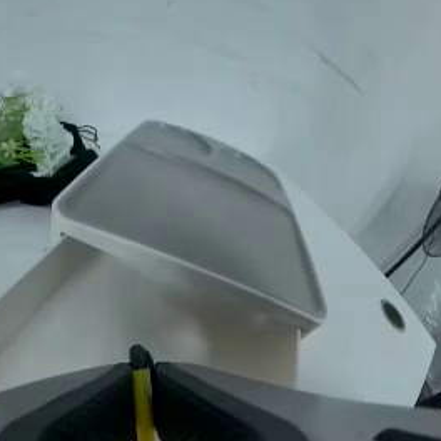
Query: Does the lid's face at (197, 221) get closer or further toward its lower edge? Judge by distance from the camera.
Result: Closer
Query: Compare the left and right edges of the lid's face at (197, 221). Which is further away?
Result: The right edge
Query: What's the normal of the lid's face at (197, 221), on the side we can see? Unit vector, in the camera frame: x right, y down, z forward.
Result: x=0.45, y=-0.74, z=-0.51
